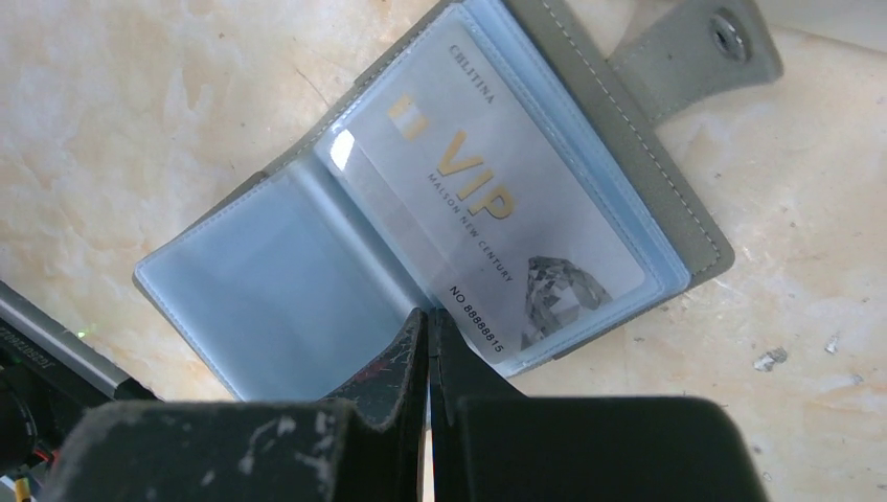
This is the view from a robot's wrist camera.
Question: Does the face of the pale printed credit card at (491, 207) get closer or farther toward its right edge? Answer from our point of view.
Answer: closer

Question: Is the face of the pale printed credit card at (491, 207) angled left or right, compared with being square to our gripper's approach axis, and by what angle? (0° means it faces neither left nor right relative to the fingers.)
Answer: 20 degrees left

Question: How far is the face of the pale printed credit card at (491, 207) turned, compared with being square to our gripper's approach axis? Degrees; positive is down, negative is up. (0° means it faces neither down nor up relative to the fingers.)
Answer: -35

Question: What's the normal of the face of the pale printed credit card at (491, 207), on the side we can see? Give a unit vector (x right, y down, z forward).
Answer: x=-0.28, y=0.23, z=-0.93

